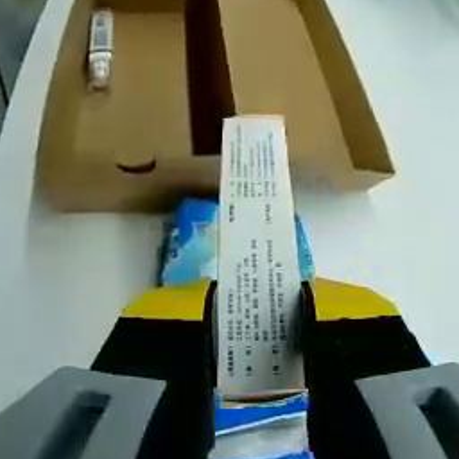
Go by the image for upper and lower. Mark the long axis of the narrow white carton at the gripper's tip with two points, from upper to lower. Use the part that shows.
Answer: (252,117) and (260,398)
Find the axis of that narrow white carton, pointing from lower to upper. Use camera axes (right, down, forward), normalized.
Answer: x=0.02, y=-0.89, z=0.46
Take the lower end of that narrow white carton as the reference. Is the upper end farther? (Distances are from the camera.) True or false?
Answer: true
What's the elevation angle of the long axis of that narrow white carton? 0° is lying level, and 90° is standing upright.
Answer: 7°
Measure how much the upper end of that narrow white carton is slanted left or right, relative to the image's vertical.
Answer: left by 2°
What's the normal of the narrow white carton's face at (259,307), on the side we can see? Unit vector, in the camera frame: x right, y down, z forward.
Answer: x=-0.02, y=-0.48, z=-0.88
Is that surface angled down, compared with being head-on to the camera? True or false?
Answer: false
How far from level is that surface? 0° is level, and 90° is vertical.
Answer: 11°
